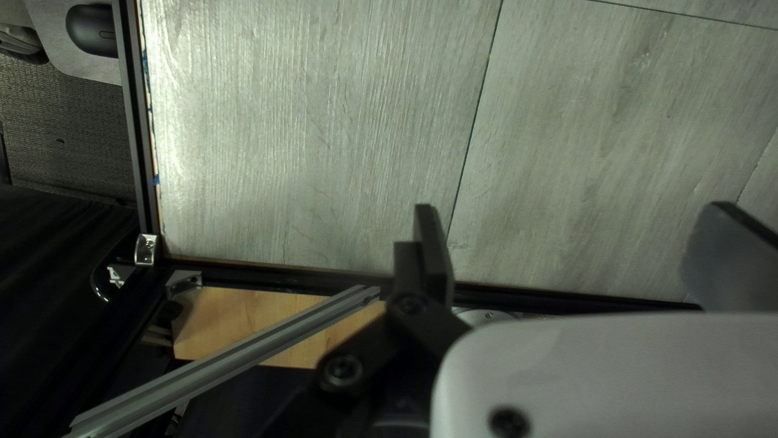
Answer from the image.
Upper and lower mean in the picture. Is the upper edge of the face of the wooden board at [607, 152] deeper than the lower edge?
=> no
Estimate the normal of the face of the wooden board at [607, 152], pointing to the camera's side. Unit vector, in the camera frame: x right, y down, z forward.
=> (0.04, 0.46, -0.89)
